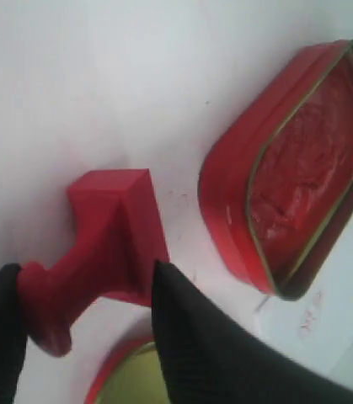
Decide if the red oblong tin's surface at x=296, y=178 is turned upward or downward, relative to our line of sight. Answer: down
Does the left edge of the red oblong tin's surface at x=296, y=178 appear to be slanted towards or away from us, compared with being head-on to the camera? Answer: towards
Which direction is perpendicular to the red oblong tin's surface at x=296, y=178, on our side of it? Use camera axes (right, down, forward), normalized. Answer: (0.74, 0.13, -0.66)
